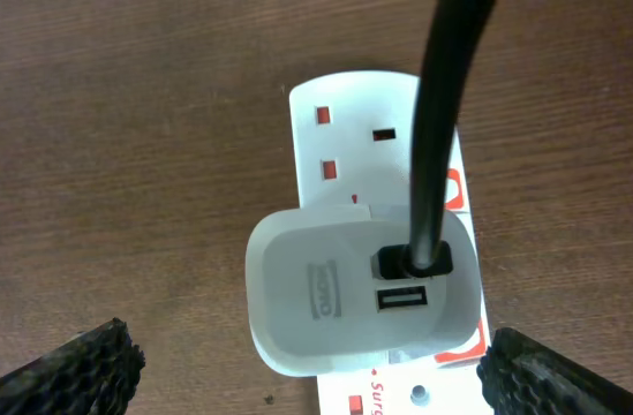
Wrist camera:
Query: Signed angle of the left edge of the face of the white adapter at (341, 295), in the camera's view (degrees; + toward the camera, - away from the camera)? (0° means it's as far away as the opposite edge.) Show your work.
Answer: Normal (right, down, forward): (-0.07, -0.18, -0.98)
Result: 0
